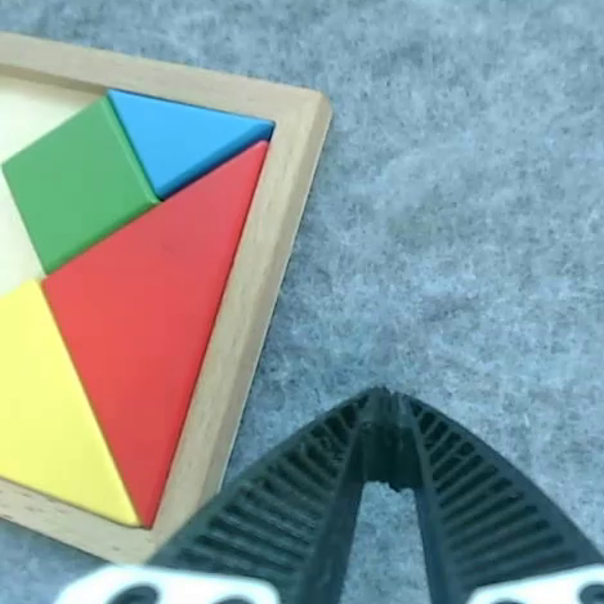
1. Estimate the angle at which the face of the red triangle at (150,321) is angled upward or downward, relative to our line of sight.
Up by 7°
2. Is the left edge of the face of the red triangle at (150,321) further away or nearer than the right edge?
Further away
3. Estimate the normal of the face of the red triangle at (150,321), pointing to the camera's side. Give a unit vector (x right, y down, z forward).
x=-0.35, y=-0.13, z=-0.93
